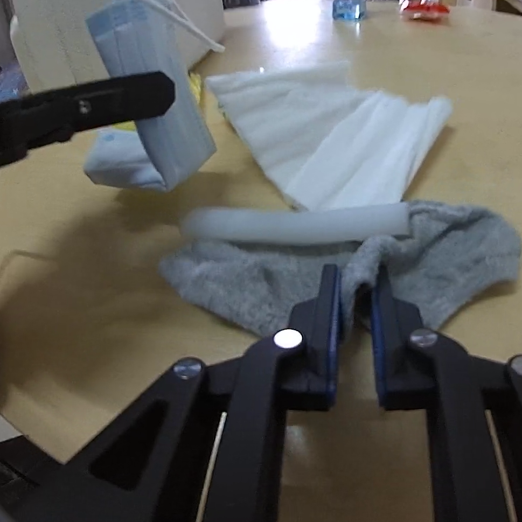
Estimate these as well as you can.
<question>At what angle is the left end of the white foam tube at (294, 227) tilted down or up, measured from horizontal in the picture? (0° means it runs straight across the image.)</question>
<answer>Down by 1°</answer>
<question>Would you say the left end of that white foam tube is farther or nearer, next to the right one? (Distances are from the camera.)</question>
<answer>Farther</answer>
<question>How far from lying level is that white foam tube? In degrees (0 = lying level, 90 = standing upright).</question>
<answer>2°</answer>
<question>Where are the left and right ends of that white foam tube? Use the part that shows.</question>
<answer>(180, 226) and (409, 224)</answer>
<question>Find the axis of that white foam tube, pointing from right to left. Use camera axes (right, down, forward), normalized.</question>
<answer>(-0.95, -0.01, 0.31)</answer>
